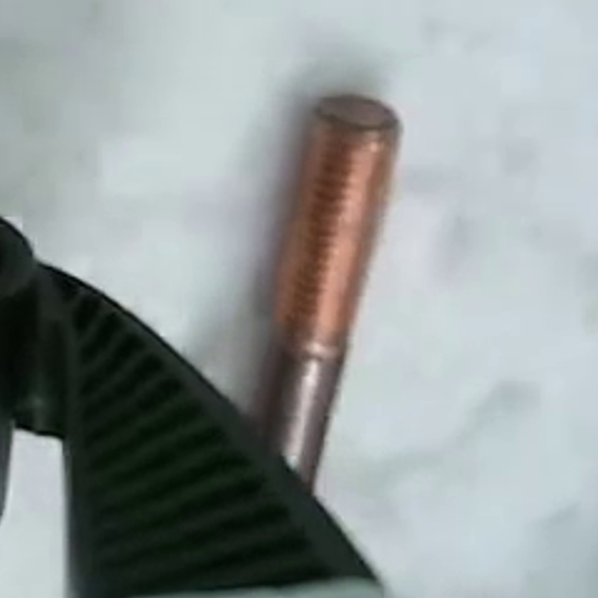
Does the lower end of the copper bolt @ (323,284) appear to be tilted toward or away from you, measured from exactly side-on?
away from me
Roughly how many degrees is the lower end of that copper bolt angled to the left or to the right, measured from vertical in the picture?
12 degrees to the left
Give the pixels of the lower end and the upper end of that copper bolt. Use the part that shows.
(282,474) and (363,97)
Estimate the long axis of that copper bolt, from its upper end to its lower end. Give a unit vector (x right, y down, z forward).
x=-0.18, y=0.83, z=0.52
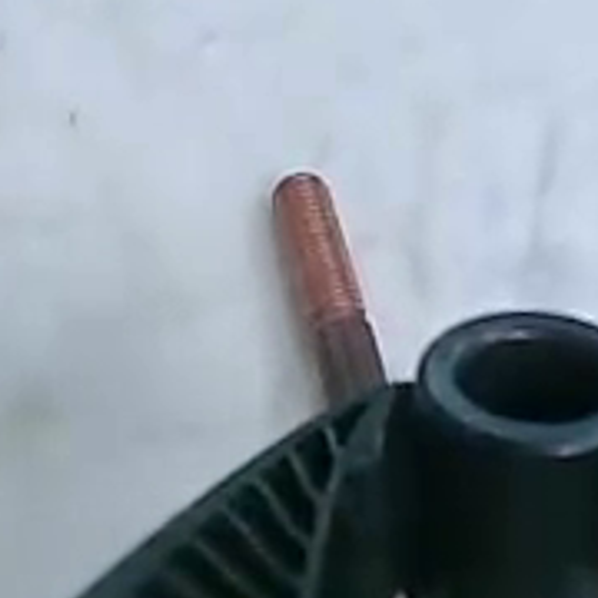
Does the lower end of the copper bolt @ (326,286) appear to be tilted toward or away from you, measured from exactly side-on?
toward me
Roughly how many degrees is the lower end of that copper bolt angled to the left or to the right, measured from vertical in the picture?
18 degrees to the right
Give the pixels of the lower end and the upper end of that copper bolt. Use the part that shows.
(362,398) and (290,174)
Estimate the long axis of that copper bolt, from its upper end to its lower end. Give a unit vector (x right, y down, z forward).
x=0.26, y=0.83, z=-0.50
